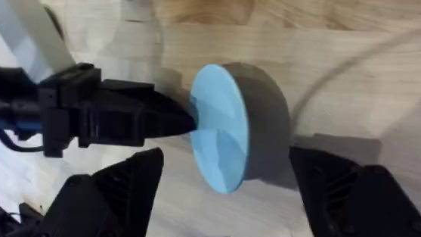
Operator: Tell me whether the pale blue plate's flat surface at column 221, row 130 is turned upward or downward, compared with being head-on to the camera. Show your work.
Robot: Normal (right, down, forward): (-0.91, 0.08, -0.41)
Result: Down
